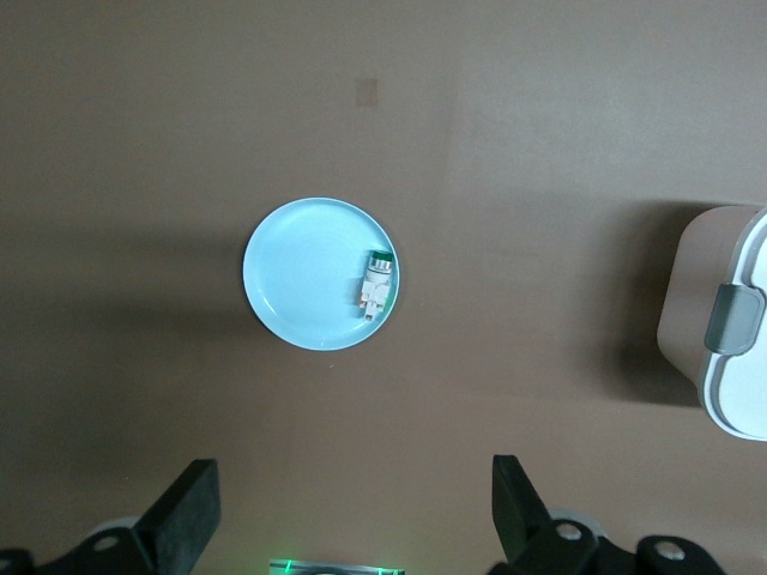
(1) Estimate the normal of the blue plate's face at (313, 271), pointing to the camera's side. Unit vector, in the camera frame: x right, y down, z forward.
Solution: (-0.01, 0.22, -0.97)
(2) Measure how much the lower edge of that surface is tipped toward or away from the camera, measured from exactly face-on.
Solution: Away from the camera by 11°.
